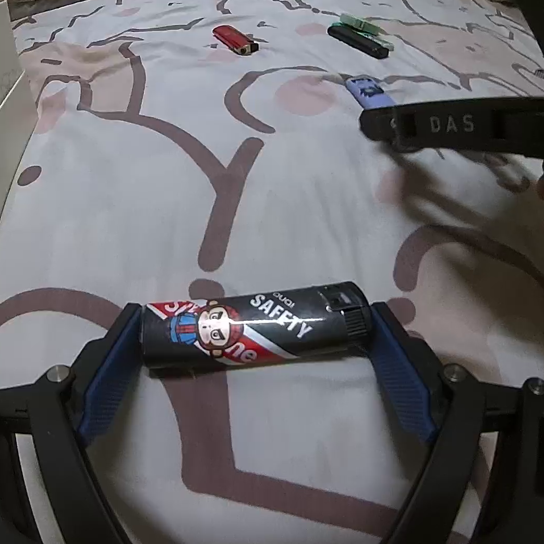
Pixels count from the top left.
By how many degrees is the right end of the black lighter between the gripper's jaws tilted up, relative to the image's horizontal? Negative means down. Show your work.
Ends: right [370, 310]; left [141, 340]
Result: 7
